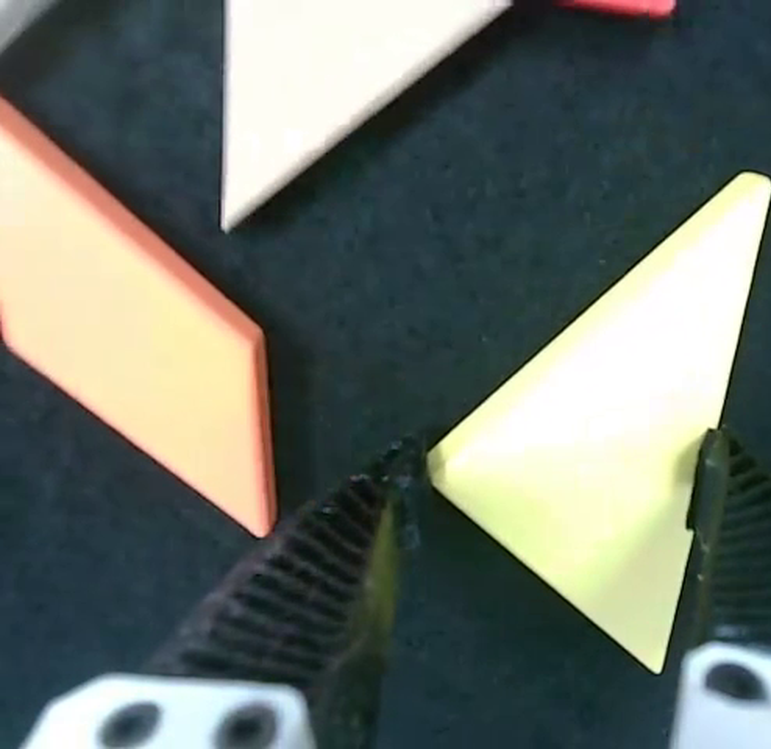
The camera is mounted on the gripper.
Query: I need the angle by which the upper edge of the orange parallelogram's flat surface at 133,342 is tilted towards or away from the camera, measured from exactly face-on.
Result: towards by 27 degrees
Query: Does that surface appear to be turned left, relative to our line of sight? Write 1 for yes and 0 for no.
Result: 1
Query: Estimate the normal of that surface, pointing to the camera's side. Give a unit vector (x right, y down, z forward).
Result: x=-0.12, y=0.46, z=-0.88
